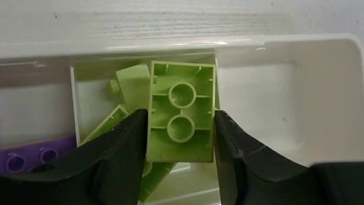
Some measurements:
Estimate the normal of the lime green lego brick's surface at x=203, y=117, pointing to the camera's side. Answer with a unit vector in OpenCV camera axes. x=0.06, y=-0.07, z=-1.00
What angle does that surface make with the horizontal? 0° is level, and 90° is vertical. 14°
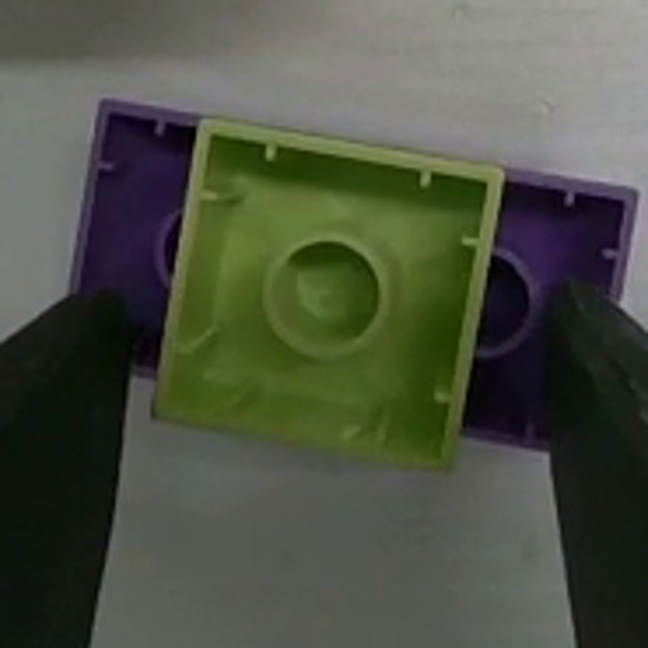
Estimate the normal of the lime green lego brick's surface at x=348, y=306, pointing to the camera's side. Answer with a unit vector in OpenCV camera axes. x=-0.12, y=0.12, z=-0.99
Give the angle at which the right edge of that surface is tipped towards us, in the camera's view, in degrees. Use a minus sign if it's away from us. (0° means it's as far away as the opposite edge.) 6
